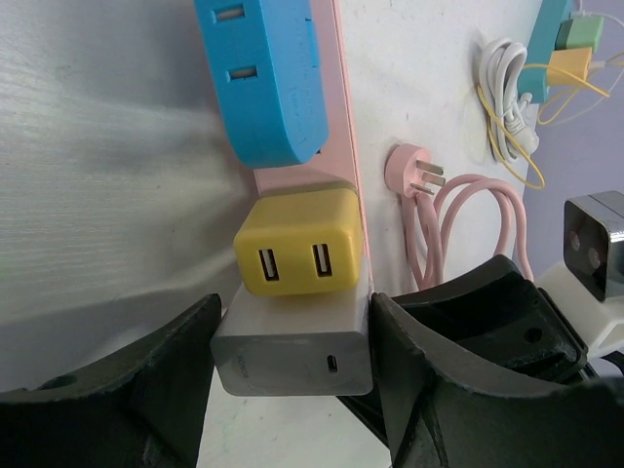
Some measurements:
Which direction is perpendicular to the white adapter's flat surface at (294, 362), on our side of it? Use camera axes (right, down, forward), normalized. [-0.08, 0.41, -0.91]
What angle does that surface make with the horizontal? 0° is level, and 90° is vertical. 55°.
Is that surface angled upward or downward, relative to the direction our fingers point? Up.
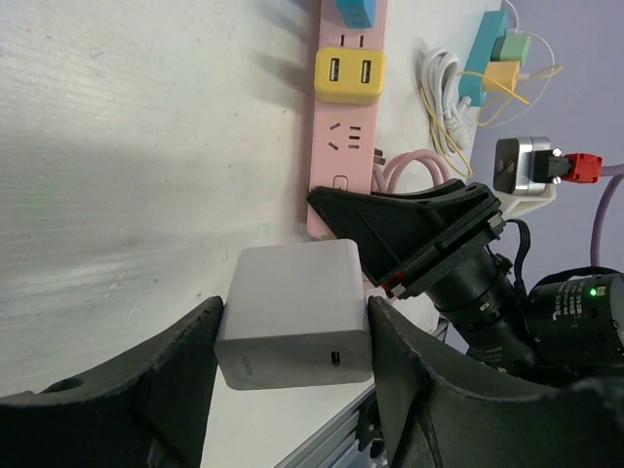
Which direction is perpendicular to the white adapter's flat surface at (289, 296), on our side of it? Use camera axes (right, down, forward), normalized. [-0.08, -0.87, -0.49]
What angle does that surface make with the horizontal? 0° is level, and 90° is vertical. 88°.
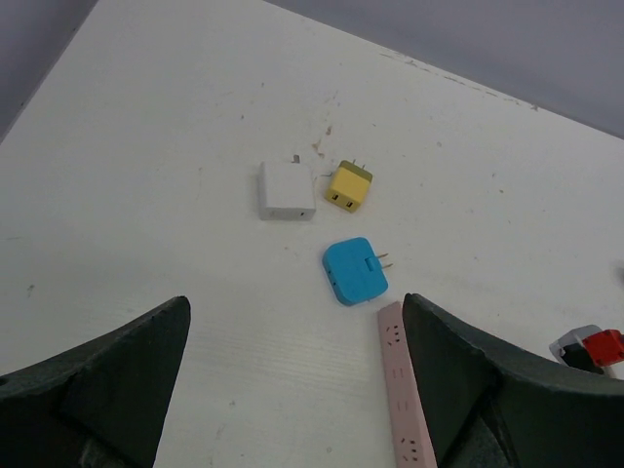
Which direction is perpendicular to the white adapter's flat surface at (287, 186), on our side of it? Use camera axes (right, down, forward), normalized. [0.27, -0.43, -0.86]
